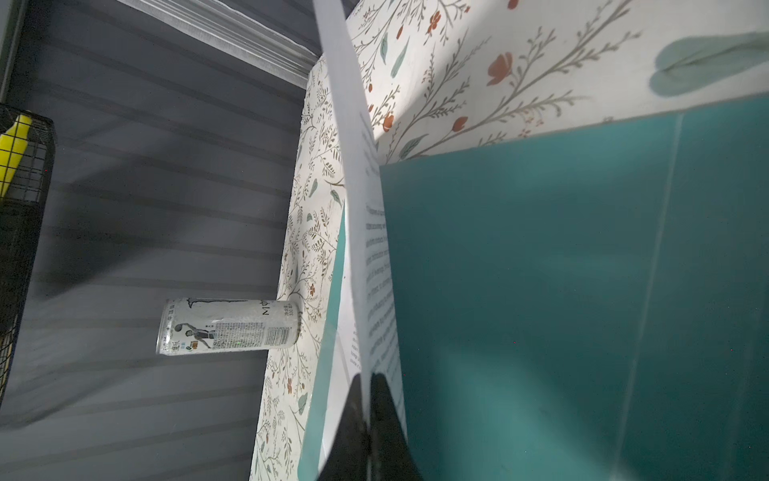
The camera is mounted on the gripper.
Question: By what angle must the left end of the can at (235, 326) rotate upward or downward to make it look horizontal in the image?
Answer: Turn it 3° up

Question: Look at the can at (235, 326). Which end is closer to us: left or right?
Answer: Left

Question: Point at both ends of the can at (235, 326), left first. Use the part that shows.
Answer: (158, 330) and (299, 322)

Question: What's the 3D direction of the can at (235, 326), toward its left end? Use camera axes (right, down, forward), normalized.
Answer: [-0.81, -0.10, -0.58]

